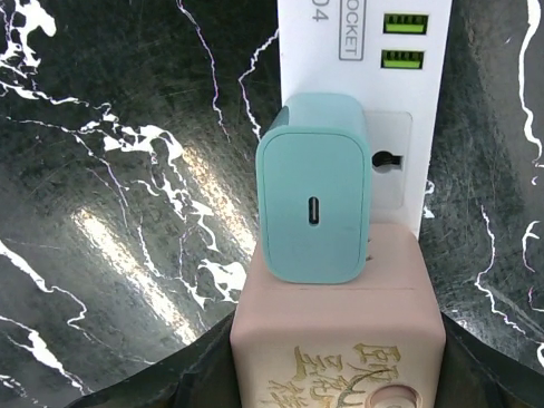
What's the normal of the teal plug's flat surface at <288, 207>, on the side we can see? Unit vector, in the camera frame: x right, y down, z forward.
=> [-0.15, 0.40, -0.90]
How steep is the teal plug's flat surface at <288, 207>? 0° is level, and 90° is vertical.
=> 2°
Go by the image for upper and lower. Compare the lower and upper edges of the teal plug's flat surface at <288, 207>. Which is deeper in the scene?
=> lower
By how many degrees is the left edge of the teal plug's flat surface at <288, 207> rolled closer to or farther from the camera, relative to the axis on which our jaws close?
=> 0°
